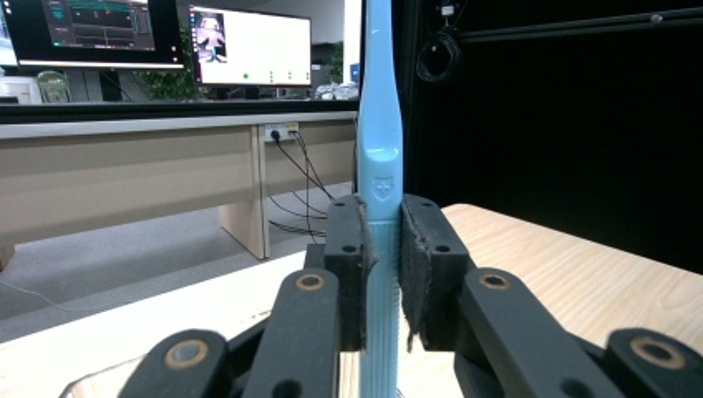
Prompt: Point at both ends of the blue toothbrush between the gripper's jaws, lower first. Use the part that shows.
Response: 386,397 and 377,0

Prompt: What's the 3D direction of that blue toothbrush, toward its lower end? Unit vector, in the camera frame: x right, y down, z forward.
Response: [0.03, 0.99, 0.13]

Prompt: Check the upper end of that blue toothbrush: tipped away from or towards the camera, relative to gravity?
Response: Away

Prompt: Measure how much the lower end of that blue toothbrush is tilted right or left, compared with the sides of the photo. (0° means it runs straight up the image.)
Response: Right by 1°

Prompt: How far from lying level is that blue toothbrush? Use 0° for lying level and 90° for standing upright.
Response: 79°

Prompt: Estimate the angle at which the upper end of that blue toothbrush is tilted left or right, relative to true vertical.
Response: Left by 5°

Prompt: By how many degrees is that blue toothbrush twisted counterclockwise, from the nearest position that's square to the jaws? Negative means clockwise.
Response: 2

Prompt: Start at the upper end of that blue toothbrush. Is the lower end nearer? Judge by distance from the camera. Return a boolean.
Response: False

